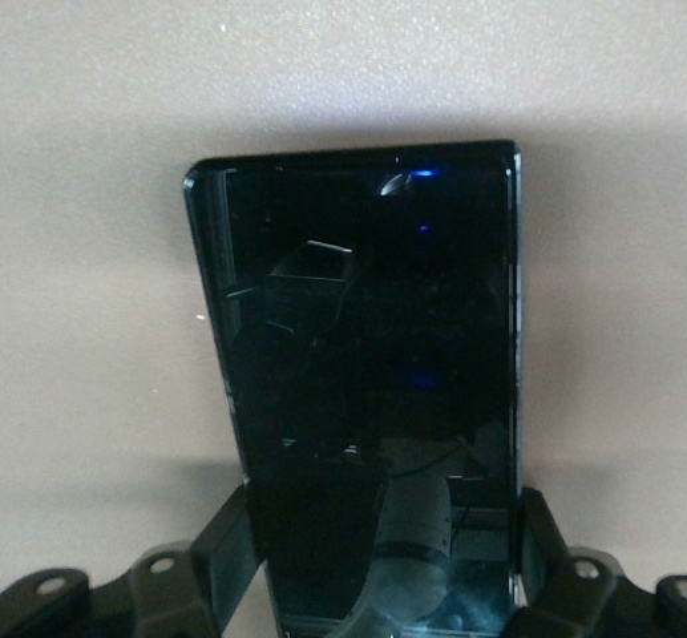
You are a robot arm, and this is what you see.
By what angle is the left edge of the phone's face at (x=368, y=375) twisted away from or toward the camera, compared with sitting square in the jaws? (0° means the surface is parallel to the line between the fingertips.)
Away from the camera by 5°
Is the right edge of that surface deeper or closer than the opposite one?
Closer
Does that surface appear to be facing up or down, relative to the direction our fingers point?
Down
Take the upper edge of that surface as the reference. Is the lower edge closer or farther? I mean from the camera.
Farther
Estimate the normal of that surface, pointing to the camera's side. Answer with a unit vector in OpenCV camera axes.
x=-0.23, y=0.34, z=-0.91
